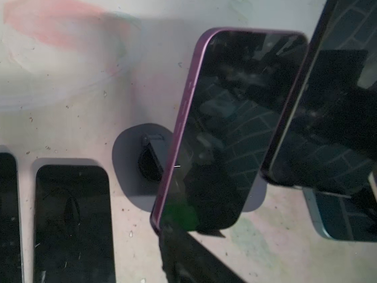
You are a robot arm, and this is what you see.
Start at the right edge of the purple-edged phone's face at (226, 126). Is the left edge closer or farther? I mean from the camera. closer
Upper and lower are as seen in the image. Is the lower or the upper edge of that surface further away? lower
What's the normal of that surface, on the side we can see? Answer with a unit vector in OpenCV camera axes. (0.55, 0.45, -0.70)
